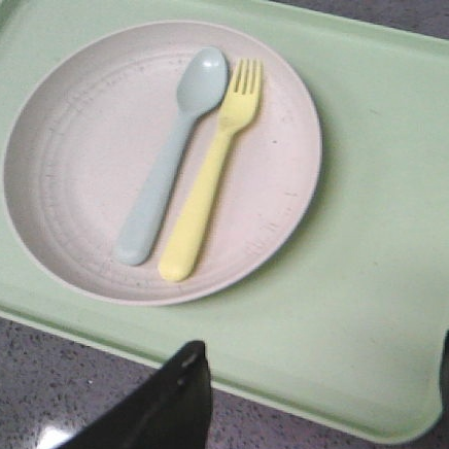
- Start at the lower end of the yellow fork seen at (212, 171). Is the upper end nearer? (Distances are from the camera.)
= No.
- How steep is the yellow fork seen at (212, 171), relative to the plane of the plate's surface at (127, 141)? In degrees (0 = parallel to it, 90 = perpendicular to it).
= 1 degree.
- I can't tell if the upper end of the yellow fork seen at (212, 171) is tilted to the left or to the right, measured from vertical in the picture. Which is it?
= Right.
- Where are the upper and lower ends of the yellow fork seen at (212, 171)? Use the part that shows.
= (256, 59) and (168, 280)
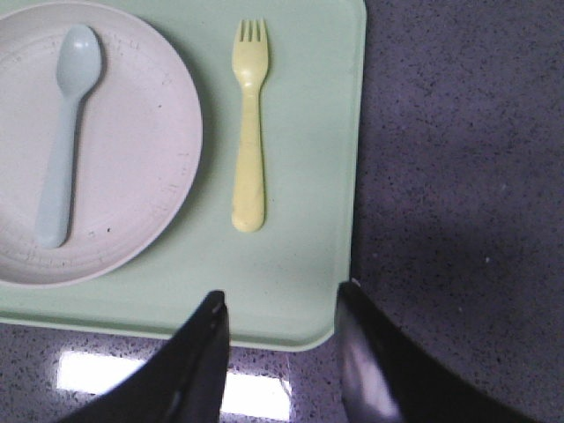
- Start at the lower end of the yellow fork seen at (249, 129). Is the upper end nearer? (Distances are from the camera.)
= No.
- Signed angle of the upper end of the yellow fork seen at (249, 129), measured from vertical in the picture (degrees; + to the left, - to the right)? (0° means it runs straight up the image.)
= 0
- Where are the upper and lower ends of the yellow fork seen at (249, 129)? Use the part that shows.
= (250, 19) and (248, 231)
